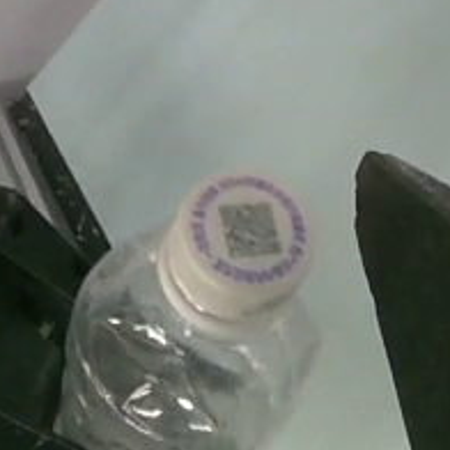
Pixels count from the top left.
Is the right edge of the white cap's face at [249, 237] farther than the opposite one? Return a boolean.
True

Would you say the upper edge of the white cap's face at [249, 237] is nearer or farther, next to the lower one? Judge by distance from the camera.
Farther

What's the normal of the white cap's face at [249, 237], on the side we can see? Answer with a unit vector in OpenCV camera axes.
[0.29, -0.38, -0.88]

